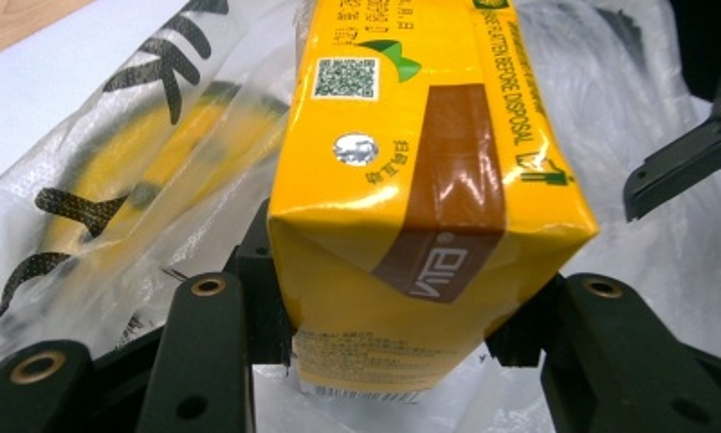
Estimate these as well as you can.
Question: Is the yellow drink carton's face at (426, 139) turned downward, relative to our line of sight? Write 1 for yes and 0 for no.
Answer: 0

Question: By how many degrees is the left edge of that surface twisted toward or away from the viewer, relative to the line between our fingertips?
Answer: 1° toward

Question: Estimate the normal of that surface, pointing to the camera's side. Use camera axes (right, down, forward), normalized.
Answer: [0.06, -0.51, -0.86]

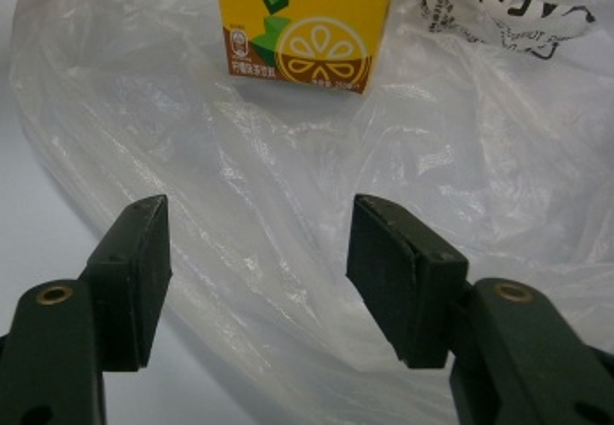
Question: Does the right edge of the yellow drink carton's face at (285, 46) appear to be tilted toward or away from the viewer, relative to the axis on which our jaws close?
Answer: Toward

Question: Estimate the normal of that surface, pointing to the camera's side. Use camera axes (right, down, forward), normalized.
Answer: [-0.25, 0.73, -0.64]

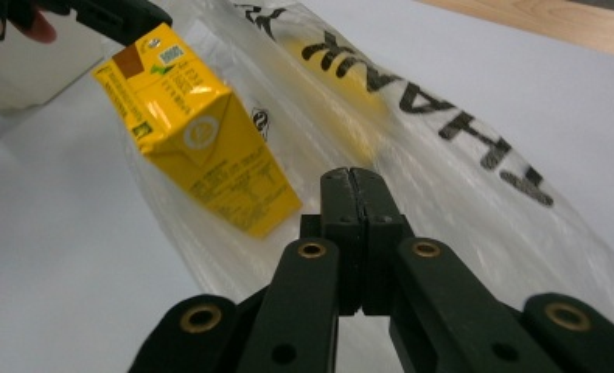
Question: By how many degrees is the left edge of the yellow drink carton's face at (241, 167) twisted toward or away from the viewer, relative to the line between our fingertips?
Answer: 37° toward

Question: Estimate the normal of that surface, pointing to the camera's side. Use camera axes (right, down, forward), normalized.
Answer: [0.57, 0.61, -0.55]

